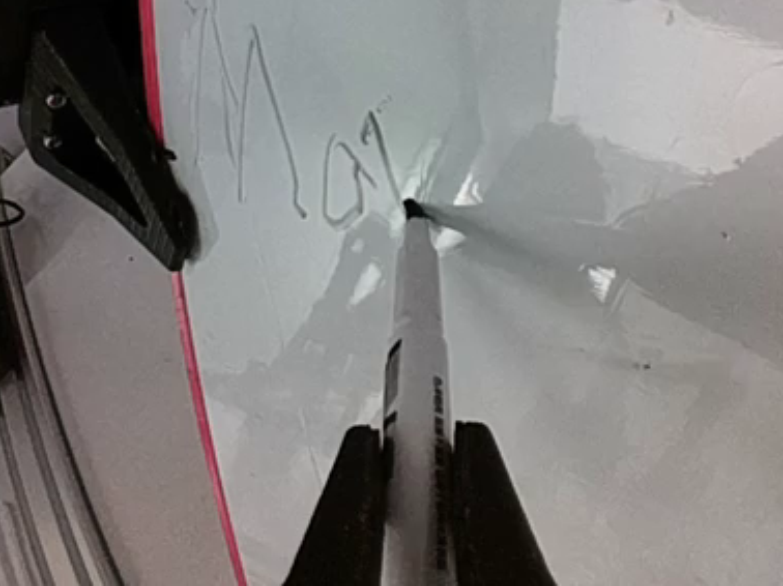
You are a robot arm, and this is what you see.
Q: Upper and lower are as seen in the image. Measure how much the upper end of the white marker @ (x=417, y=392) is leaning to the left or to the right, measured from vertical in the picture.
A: 0°
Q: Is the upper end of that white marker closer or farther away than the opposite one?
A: farther away
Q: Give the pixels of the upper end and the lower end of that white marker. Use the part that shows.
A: (x=417, y=199) and (x=418, y=585)
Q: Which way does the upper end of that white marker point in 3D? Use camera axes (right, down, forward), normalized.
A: (0.03, -0.62, 0.78)
